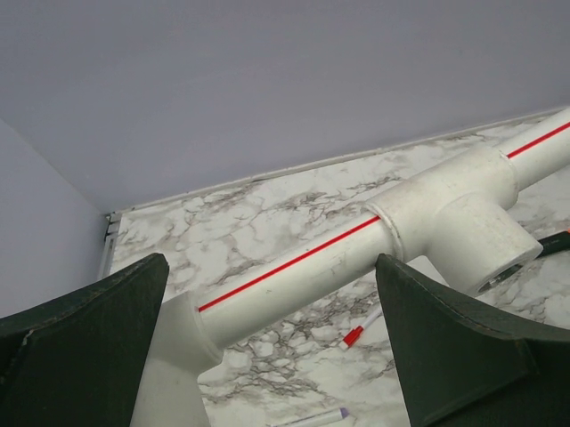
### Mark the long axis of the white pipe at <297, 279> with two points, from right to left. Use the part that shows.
<386, 228> and <206, 332>

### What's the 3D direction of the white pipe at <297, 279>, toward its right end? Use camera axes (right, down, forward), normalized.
(0.87, -0.48, 0.09)

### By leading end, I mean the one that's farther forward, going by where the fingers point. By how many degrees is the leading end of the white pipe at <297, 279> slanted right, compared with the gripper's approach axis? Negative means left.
64

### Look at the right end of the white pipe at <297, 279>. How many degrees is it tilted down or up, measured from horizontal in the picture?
up by 30°

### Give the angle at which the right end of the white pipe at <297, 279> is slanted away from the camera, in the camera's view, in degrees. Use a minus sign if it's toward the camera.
2

